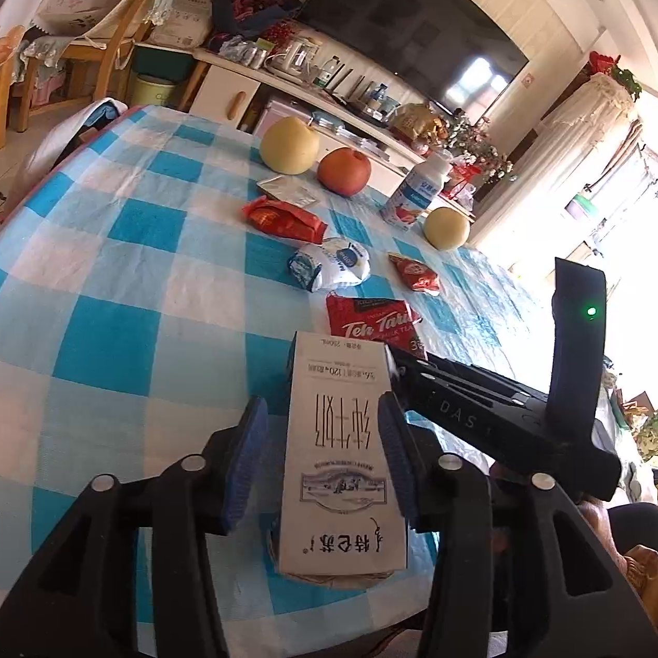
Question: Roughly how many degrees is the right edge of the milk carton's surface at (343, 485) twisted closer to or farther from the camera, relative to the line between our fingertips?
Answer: 8° farther from the camera.

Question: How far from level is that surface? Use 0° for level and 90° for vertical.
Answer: 21°.

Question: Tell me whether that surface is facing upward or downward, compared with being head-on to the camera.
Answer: Upward.

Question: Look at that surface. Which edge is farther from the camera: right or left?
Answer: The right edge.

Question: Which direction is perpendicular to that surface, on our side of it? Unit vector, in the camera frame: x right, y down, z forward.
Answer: [0.17, -0.73, -0.66]

